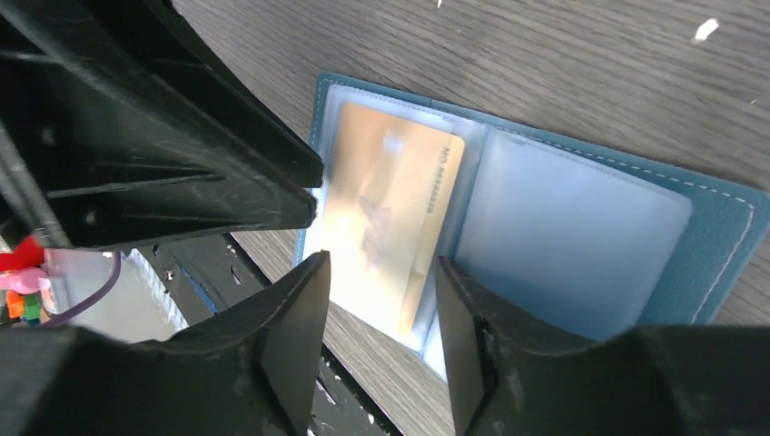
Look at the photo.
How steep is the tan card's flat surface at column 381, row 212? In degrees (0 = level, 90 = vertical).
3°
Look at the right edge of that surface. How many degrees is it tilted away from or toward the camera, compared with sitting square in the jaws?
toward by 37°
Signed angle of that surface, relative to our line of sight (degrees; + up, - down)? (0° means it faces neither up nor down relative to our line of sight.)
-7
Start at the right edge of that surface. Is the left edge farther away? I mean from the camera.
yes
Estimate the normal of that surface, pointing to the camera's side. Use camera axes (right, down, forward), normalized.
(-0.60, 0.11, -0.79)
